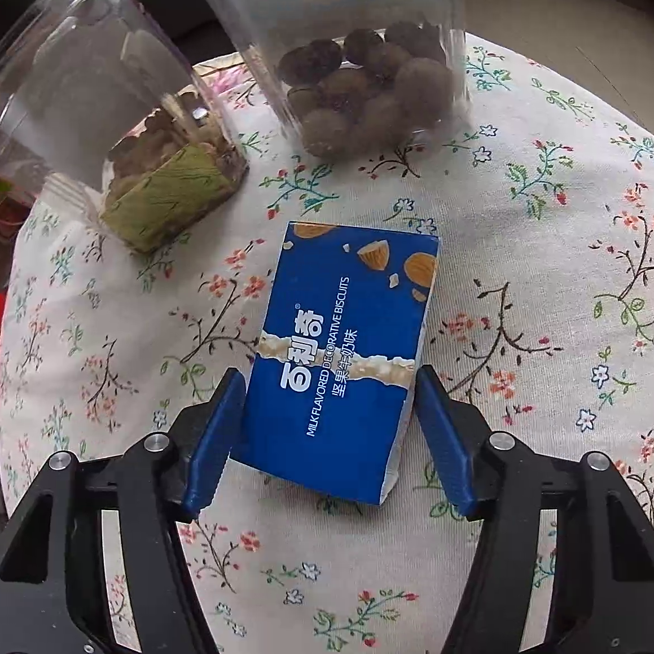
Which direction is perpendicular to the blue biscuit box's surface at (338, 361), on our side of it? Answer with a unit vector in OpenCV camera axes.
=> x=-0.27, y=-0.15, z=-0.95
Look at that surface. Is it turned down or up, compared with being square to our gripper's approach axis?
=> up
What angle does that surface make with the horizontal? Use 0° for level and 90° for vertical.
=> 2 deg
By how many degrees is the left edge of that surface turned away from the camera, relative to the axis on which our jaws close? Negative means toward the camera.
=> 15
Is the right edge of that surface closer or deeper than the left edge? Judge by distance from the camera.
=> closer
